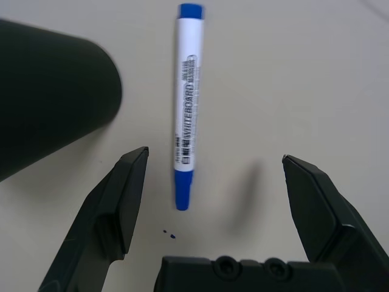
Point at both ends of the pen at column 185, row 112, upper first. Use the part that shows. column 190, row 3 and column 181, row 210
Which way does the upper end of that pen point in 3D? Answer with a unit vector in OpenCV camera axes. x=0.06, y=-0.94, z=-0.34
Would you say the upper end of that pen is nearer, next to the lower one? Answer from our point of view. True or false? true
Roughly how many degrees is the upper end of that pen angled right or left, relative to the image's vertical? right by 3°
